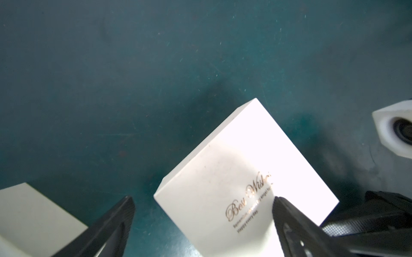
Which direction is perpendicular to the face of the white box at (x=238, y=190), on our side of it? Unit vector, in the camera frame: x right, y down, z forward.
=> (0.10, -0.04, -0.99)
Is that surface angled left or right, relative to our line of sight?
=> right
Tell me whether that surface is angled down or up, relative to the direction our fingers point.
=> up
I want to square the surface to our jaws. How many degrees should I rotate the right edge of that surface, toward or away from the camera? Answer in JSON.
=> {"turn": "toward", "degrees": 5}
